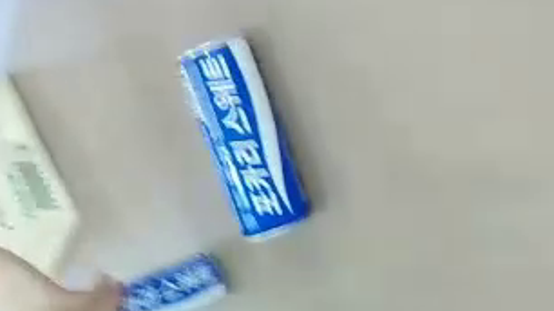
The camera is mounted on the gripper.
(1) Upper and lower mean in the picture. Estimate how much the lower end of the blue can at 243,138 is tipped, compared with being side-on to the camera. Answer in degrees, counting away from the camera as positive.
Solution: 3
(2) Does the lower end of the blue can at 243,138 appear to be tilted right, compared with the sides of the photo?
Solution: yes
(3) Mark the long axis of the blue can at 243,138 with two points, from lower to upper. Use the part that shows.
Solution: 277,234 and 208,43
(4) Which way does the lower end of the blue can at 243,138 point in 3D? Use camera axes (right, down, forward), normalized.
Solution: [0.33, 0.94, 0.10]
